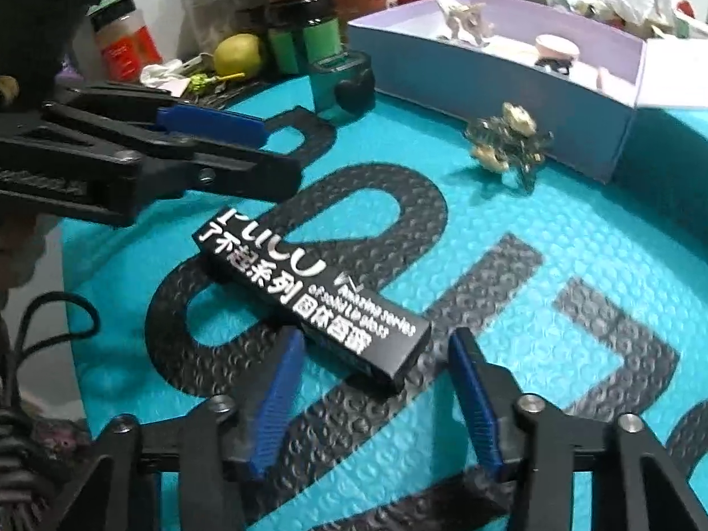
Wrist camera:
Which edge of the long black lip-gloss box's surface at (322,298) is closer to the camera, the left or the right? Right.
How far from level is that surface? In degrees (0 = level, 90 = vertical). 1 degree.
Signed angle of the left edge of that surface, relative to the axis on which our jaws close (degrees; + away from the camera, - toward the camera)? 4
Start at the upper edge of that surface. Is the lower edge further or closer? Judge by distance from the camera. Closer.
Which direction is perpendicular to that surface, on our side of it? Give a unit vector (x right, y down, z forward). x=-0.12, y=-0.58, z=-0.81
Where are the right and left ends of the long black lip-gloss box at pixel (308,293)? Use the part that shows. (418,360) and (203,219)
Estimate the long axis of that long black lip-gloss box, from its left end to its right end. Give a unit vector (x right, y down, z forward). x=0.79, y=0.44, z=-0.43
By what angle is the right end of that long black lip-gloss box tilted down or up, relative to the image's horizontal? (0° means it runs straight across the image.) 33 degrees down.
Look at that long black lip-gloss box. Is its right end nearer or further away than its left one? Nearer.
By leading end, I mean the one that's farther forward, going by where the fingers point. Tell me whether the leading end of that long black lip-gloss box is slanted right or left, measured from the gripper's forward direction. Left.
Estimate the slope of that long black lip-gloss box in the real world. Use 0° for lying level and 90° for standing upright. 0 degrees.
